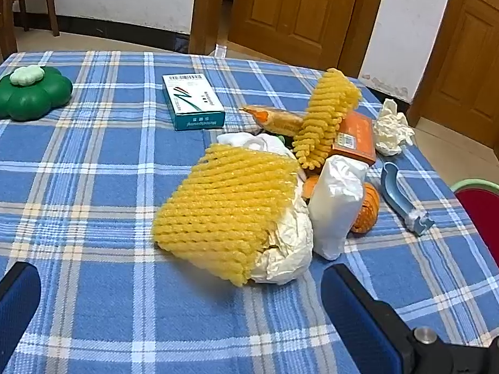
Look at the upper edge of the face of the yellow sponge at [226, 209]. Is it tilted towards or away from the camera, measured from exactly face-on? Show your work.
Normal (right, down, forward): x=-0.41, y=-0.57, z=-0.71
Result: Away
